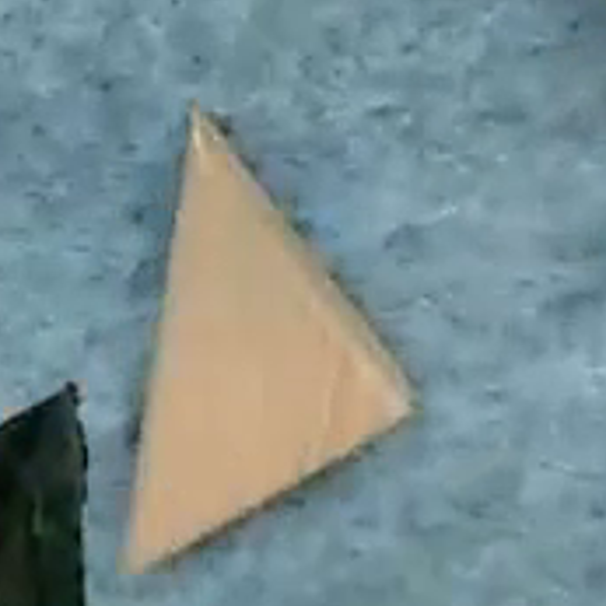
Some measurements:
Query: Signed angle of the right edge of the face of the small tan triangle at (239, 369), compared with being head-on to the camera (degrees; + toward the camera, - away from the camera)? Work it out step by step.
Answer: Normal (right, down, forward): (0.03, 0.41, -0.91)
Result: 0
